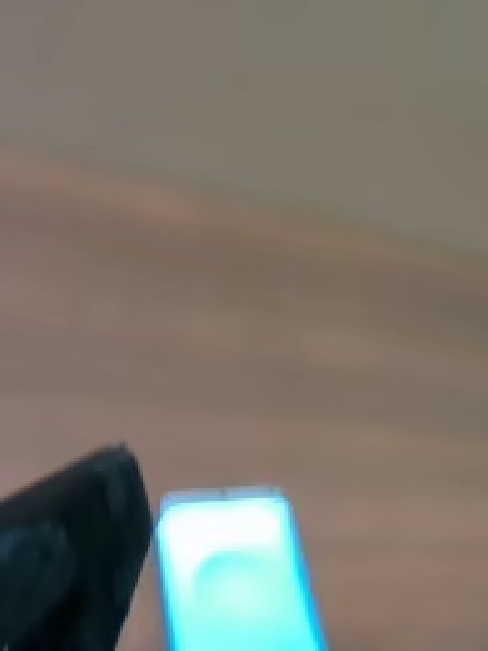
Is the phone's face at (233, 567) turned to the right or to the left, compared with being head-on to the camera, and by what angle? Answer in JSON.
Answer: {"direction": "right", "degrees": 17}
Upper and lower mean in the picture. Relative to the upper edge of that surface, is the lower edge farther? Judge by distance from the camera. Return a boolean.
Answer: false
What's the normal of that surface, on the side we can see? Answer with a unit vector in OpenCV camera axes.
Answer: [0.27, -0.72, -0.63]
